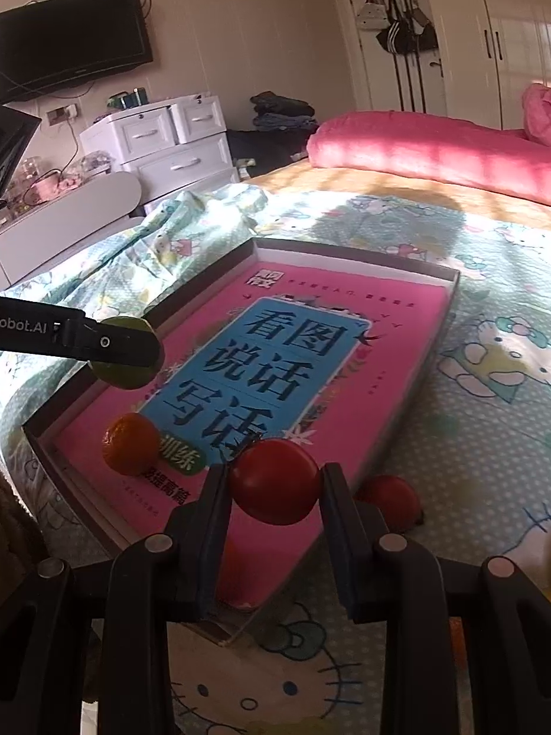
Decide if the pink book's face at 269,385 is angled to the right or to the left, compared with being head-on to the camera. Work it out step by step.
Normal (right, down, forward): [-0.19, -0.73, -0.66]
Result: left

